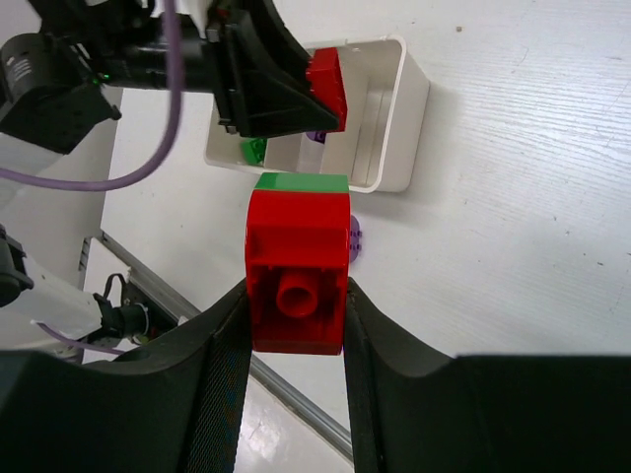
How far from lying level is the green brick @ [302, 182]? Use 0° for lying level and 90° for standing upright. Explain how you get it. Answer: Ends: right [348, 184]; left [255, 181]
Axis, left to right (right, down, forward): x=1.00, y=0.03, z=0.02
Up: x=-0.61, y=-0.01, z=-0.79
Result: 39 deg
